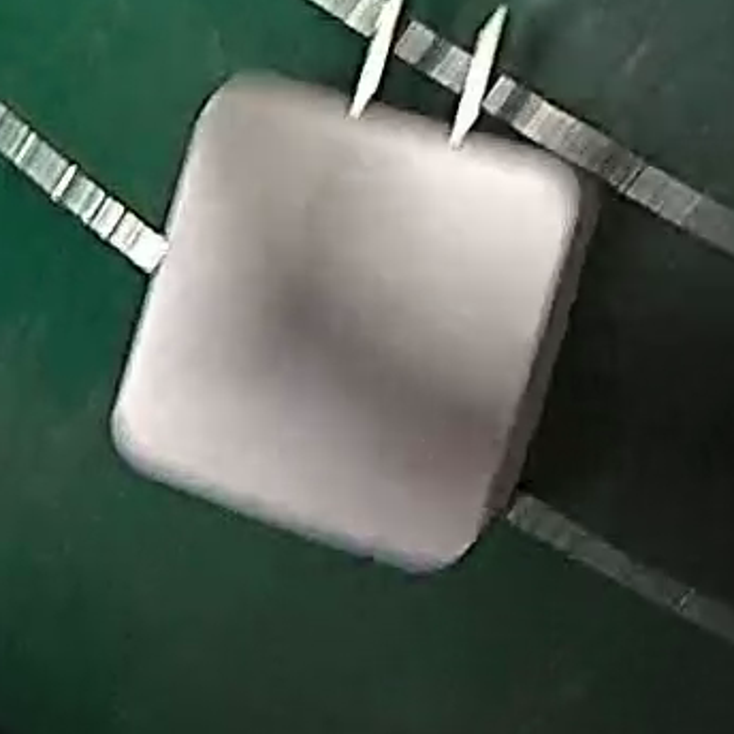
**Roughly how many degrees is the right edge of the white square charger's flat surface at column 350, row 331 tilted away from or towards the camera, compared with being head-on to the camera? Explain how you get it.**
Normal (right, down, forward): [-0.27, 0.15, -0.95]
Result: Towards by 16°.

